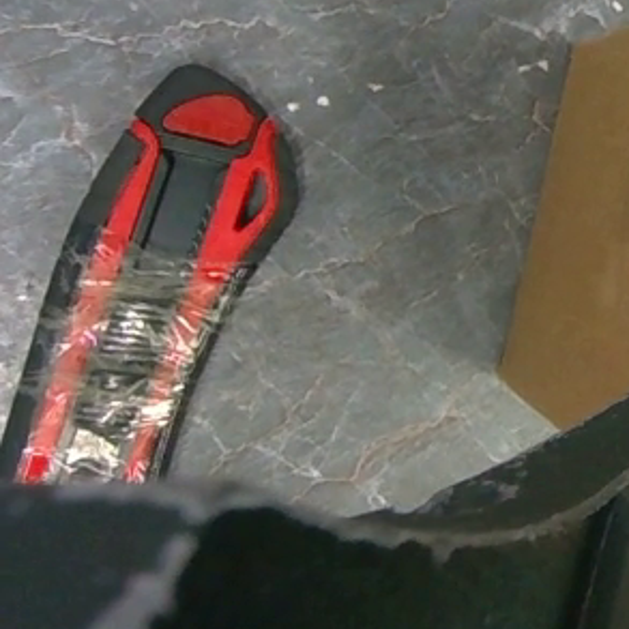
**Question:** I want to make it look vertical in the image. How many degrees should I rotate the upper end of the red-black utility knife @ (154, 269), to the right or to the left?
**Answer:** Turn it to the left by 24 degrees.

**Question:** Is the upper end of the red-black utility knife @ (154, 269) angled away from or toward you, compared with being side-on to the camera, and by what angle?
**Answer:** Toward me by 4 degrees.

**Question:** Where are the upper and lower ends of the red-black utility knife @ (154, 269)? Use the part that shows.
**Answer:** (237, 78) and (58, 484)

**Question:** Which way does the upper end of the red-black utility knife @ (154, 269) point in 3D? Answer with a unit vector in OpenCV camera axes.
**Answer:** (0.29, -0.95, -0.08)

